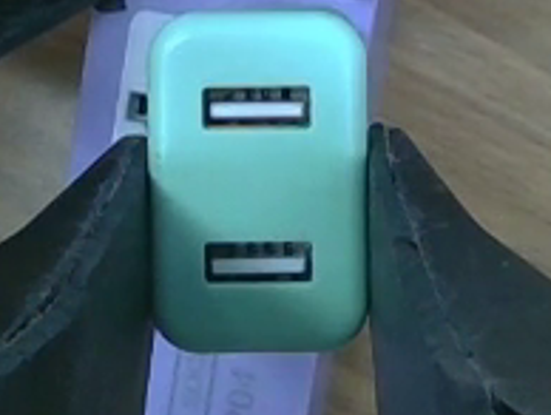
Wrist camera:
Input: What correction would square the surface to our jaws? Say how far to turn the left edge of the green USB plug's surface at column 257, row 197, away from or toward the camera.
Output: 0 deg.
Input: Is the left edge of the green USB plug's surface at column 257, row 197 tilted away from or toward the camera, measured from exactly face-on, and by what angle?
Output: 3 deg away from the camera.
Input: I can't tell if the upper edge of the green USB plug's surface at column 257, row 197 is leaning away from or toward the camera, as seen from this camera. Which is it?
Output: Toward the camera.
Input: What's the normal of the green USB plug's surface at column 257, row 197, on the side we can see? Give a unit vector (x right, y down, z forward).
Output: [-0.03, 0.17, -0.99]
